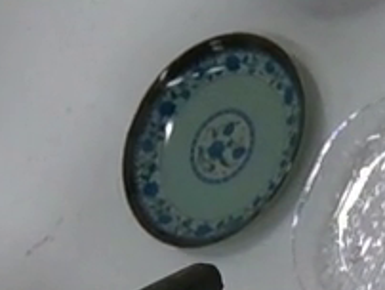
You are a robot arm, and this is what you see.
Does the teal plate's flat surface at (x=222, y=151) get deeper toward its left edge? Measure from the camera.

Yes.

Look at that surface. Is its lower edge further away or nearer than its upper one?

Nearer.

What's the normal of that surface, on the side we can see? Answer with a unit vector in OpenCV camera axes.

[-0.66, -0.33, -0.68]

